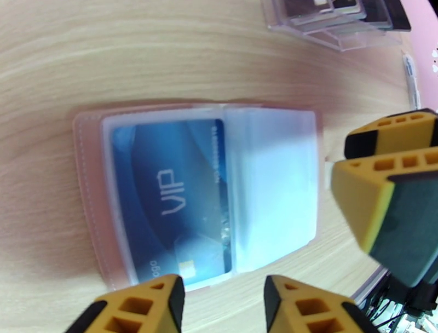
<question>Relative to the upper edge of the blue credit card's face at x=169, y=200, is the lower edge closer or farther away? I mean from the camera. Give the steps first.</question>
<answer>Normal (right, down, forward): [0.44, 0.11, -0.89]
Result: Farther away.</answer>
